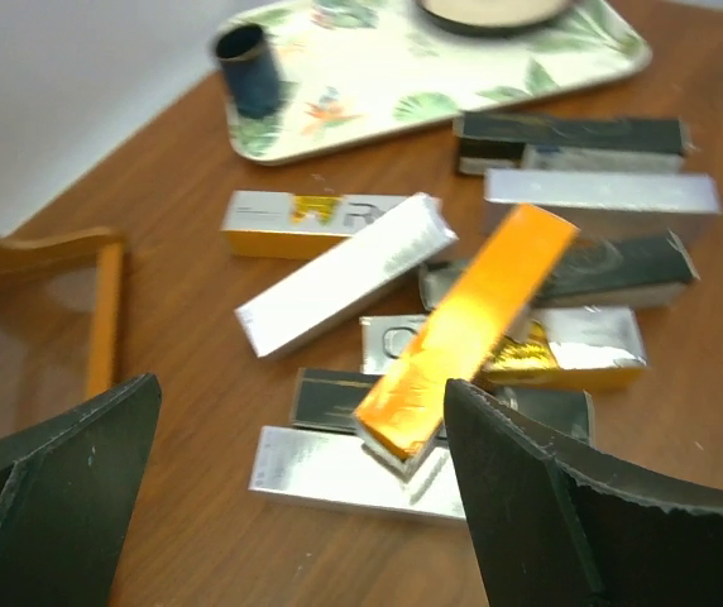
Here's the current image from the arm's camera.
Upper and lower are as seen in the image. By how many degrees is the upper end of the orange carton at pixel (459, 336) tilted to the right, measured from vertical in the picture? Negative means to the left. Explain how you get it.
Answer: Ends: upper (550, 211); lower (372, 454)
Result: 36
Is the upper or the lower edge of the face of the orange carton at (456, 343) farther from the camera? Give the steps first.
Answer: Normal (right, down, forward): (-0.08, -0.50, -0.86)
Result: upper
